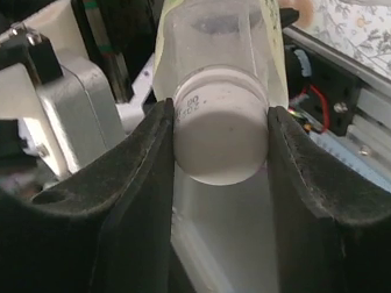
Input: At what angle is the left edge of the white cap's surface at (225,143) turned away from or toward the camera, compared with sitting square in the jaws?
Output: toward by 2 degrees
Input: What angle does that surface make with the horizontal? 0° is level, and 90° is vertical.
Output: 65 degrees
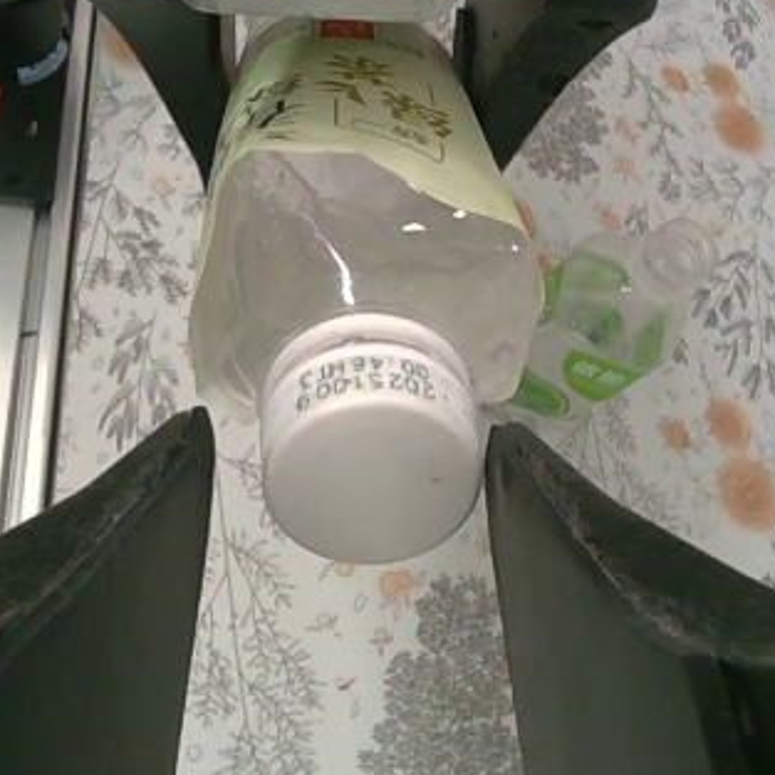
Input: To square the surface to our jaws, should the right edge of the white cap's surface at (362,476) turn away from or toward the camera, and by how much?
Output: turn it toward the camera by 2 degrees
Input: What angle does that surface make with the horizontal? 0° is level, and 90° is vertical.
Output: 59 degrees
